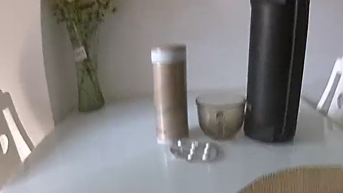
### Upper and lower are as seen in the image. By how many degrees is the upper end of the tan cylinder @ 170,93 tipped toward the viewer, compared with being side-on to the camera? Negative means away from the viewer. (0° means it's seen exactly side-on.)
14

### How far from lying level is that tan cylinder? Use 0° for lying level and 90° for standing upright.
89 deg.

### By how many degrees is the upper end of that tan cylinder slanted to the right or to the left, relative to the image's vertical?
4 deg left.

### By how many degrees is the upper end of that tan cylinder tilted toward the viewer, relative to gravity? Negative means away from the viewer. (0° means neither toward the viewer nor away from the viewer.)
0

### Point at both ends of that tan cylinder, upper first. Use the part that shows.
167,45 and 174,141

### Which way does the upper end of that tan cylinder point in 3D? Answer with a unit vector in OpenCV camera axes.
[-0.09, -0.96, -0.25]

